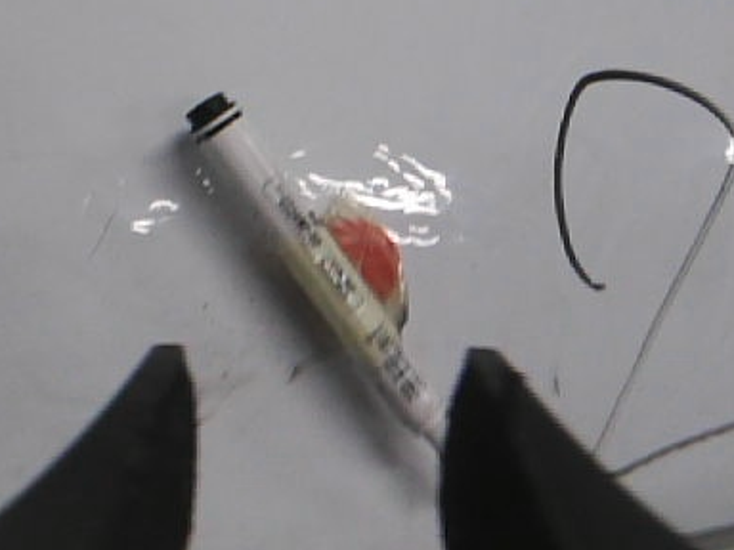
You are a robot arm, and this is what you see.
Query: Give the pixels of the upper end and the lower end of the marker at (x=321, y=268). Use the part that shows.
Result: (x=202, y=101) and (x=446, y=445)
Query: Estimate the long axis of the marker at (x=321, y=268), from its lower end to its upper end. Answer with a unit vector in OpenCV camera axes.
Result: (-0.56, -0.79, -0.25)
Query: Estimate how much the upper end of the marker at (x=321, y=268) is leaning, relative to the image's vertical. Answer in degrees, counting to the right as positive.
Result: -35
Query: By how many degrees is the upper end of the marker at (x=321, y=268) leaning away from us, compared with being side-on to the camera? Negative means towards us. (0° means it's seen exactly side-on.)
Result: -13
